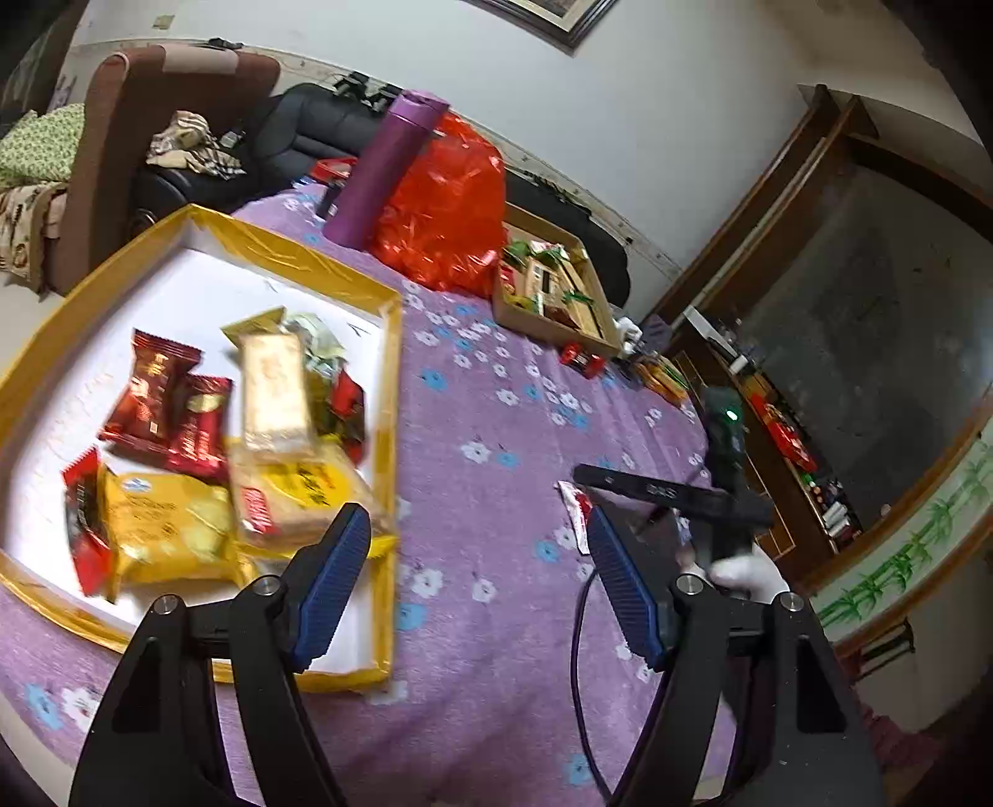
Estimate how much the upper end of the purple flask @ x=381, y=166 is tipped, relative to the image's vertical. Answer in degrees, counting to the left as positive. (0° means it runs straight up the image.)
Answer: -31
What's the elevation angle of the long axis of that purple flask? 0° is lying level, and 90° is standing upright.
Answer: 82°
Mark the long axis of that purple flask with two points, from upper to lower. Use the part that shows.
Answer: x=430, y=93 and x=339, y=244
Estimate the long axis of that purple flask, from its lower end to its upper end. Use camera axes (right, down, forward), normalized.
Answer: x=0.55, y=-0.73, z=-0.40
